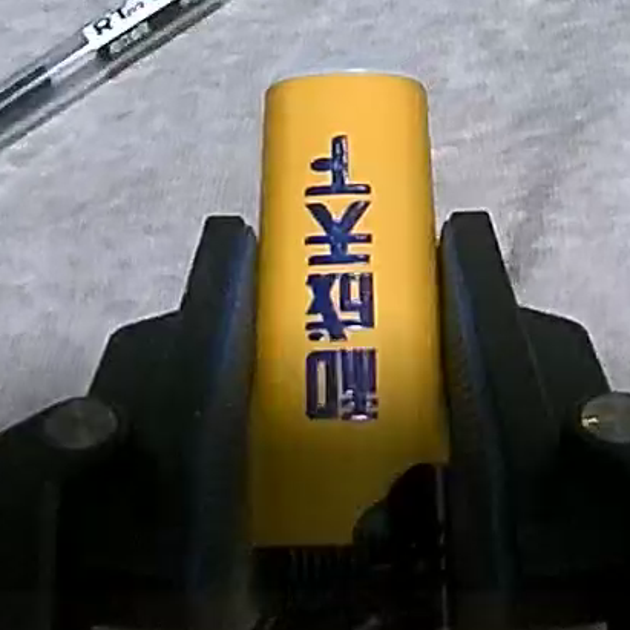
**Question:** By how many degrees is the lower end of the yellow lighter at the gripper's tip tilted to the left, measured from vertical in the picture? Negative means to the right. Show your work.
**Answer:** Ends: lower x=340, y=554; upper x=352, y=72
Result: 1

